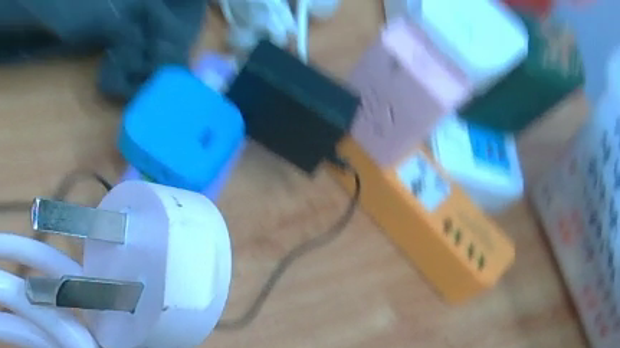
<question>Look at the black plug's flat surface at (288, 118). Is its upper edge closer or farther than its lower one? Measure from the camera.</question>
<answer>Closer.</answer>
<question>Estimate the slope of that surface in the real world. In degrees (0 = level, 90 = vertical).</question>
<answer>87 deg.</answer>
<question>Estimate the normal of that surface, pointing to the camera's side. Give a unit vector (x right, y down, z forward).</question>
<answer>x=-0.23, y=0.59, z=-0.77</answer>
